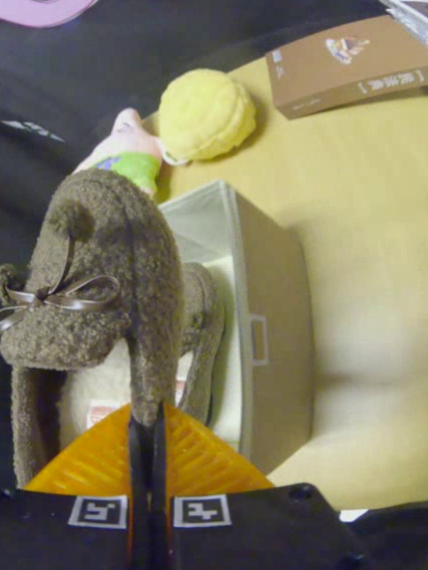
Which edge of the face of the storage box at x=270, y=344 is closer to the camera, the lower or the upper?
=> Lower
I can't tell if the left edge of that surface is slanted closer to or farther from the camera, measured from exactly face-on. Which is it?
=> Closer
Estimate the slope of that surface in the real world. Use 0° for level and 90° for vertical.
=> 88°
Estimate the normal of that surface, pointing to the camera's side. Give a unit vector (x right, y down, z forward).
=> (0.85, -0.19, -0.50)
